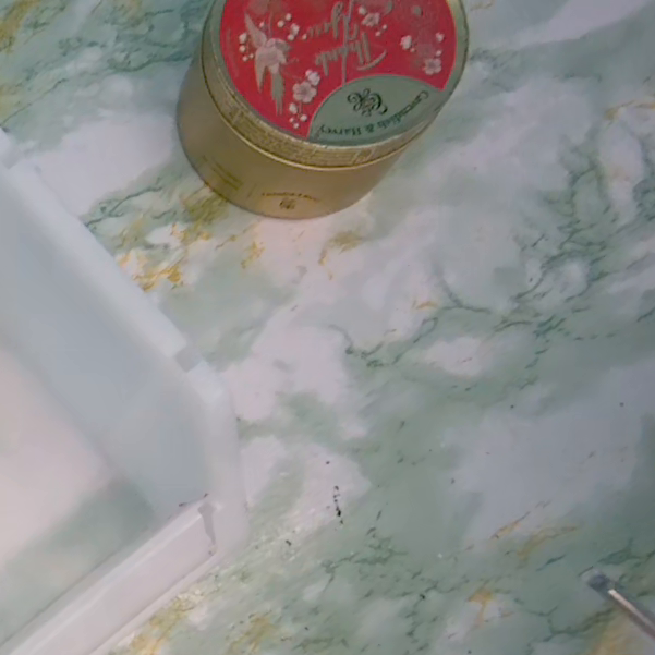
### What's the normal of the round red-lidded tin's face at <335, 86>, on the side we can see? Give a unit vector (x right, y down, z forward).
x=0.43, y=-0.44, z=-0.79

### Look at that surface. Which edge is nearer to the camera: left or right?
The left edge

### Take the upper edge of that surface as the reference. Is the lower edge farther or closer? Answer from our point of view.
Closer

